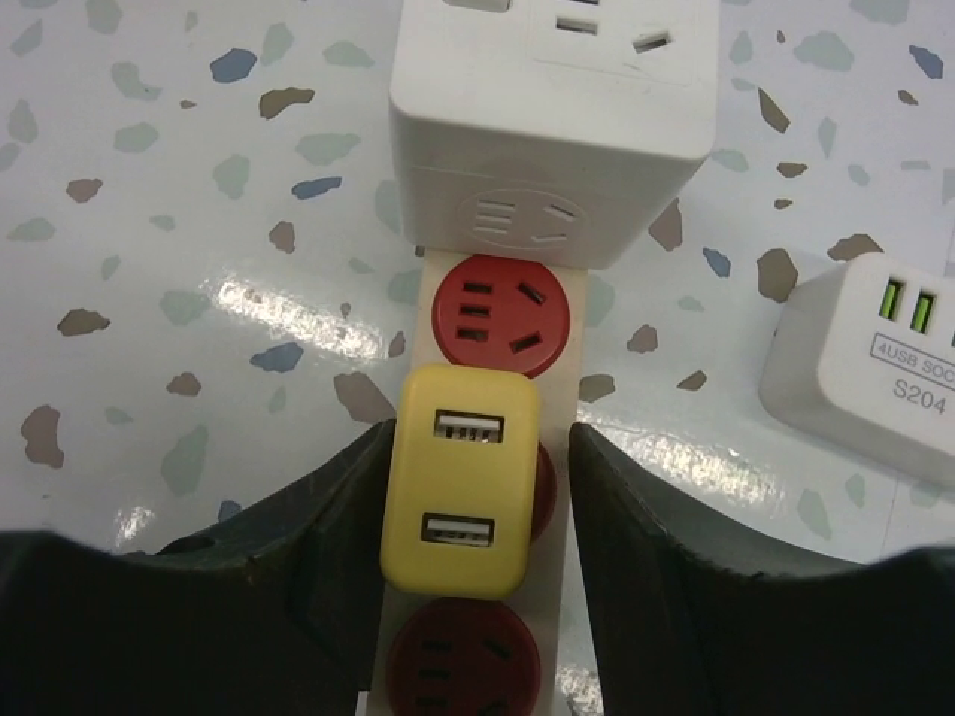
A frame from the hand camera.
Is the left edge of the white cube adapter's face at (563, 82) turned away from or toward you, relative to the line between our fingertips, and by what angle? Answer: toward by 4 degrees
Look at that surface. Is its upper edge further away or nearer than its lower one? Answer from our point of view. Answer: further away
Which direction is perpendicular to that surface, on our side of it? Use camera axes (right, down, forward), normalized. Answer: (0.05, -0.20, -0.98)
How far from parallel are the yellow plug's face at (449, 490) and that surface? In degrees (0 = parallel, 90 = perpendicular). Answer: 6 degrees
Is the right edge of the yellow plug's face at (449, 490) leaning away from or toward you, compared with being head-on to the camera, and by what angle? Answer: toward by 4 degrees
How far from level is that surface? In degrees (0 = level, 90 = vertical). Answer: 5 degrees
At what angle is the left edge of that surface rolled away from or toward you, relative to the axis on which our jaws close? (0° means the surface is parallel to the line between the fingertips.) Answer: 0 degrees
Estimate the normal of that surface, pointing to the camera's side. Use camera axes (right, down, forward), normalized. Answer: (-0.03, -0.13, -0.99)
